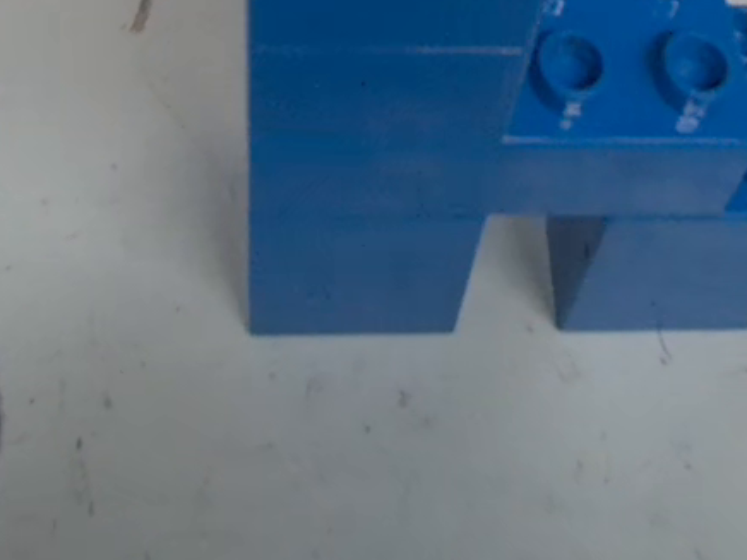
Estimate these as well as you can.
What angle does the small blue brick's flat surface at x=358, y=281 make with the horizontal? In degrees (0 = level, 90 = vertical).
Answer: 90 degrees
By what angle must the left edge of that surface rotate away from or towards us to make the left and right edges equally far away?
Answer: Turn it away from us by 1 degree
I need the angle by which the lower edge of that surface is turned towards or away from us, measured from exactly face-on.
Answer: Away by 68 degrees
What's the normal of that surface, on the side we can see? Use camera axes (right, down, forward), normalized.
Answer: (0.01, 0.93, -0.37)
